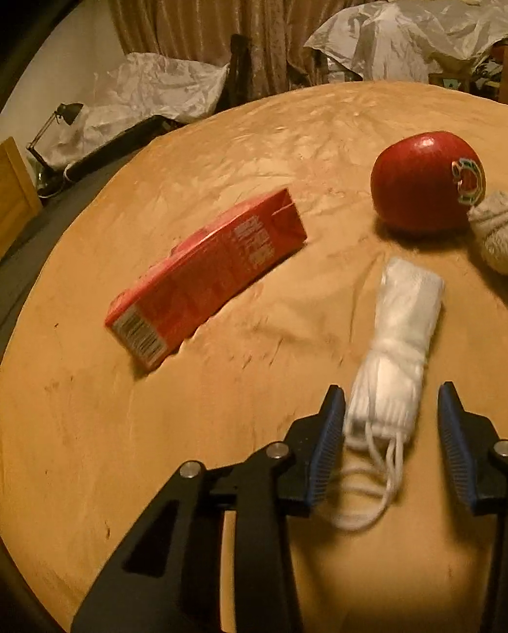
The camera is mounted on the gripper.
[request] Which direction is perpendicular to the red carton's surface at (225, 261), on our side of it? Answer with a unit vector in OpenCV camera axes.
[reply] (0.33, 0.26, -0.91)
